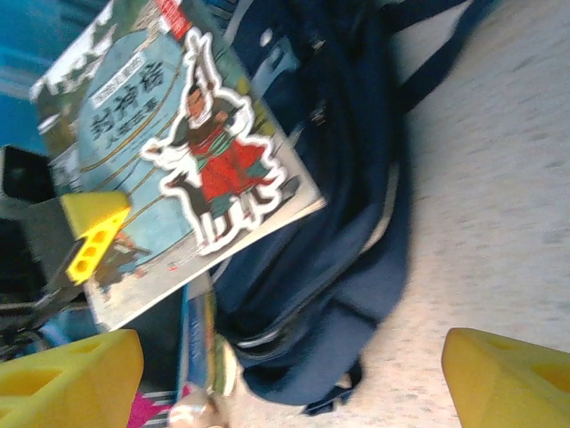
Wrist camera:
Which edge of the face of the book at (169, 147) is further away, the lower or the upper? the upper edge
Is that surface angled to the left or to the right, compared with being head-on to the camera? to the left
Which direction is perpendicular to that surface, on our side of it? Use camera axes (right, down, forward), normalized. (-0.41, -0.12, -0.90)
